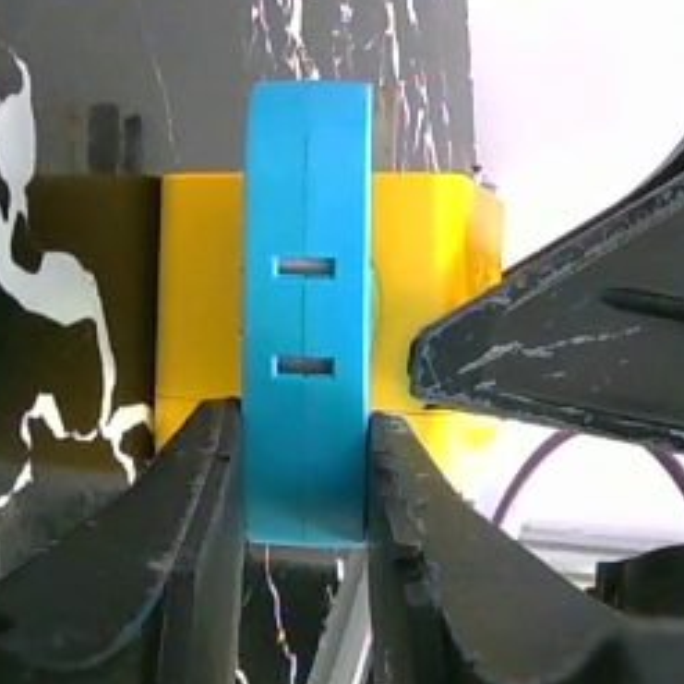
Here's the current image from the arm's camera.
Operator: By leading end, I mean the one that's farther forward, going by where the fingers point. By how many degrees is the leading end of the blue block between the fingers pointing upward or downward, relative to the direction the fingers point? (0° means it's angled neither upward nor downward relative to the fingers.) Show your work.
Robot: Ends: upper (x=305, y=81); lower (x=307, y=546)
Axis, lower to upper (right, down, forward): [-0.01, -1.00, -0.01]
Fingers: [0.00, -0.78, 0.62]
Result: 39° upward
